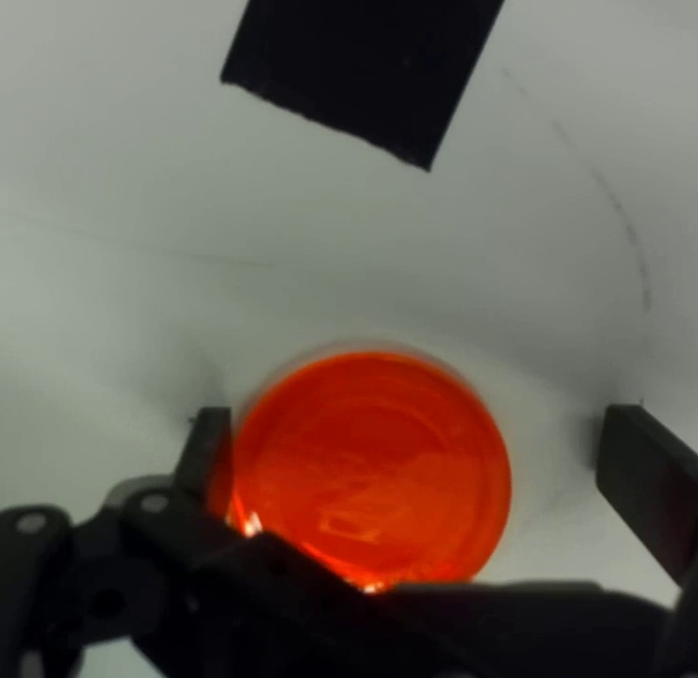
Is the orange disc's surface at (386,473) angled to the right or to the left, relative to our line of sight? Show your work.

Normal (right, down, forward): [0.12, 0.11, -0.99]
Result: Right

